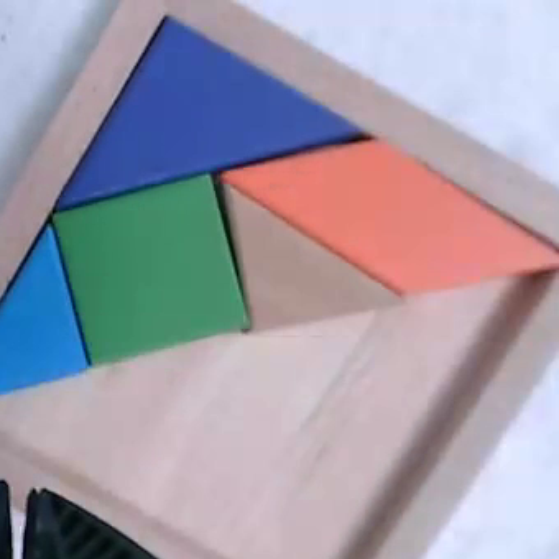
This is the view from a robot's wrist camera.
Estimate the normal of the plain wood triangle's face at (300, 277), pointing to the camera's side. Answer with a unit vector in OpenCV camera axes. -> x=0.27, y=0.10, z=-0.96
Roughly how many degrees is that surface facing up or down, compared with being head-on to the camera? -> 6 deg down
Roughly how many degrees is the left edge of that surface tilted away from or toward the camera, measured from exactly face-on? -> 17 deg toward the camera
